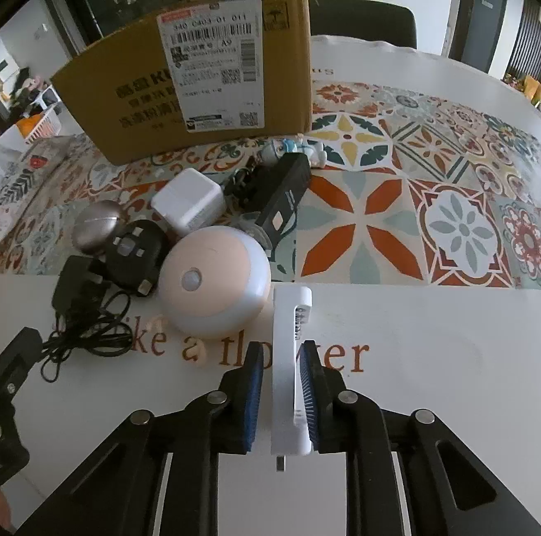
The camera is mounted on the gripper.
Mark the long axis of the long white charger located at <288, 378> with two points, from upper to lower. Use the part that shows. <286, 283> and <289, 471>
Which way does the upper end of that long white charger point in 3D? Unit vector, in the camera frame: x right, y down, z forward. x=0.01, y=-0.90, z=0.44
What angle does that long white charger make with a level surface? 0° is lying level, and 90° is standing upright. 3 deg
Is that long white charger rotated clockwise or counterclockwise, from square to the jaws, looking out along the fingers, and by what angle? CCW by 1 deg
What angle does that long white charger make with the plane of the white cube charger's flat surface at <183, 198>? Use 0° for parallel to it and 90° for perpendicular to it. 5 deg
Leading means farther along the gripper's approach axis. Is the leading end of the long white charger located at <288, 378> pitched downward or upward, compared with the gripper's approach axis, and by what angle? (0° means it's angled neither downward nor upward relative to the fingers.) up by 52 deg
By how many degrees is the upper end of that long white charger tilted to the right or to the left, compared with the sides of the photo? left by 1 deg
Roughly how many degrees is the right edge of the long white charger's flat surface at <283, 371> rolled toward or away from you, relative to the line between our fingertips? away by 1 deg
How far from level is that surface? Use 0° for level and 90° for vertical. 7 deg
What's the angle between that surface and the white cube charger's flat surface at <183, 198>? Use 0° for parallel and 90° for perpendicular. 5 deg
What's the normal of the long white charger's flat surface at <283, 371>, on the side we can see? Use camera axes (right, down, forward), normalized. x=-0.02, y=-0.43, z=-0.90
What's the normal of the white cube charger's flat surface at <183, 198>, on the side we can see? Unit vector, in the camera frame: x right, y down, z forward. x=-0.07, y=-0.36, z=-0.93
